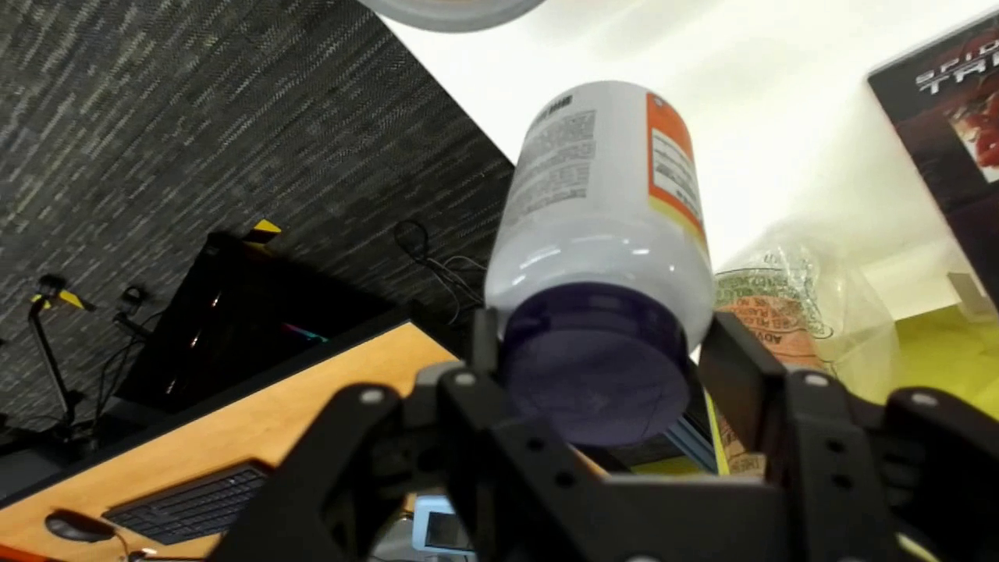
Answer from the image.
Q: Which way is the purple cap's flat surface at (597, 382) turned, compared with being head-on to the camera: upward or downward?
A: down
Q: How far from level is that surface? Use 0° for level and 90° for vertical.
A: 13 degrees
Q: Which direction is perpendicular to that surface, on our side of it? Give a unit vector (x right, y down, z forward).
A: [-0.13, 0.58, -0.80]
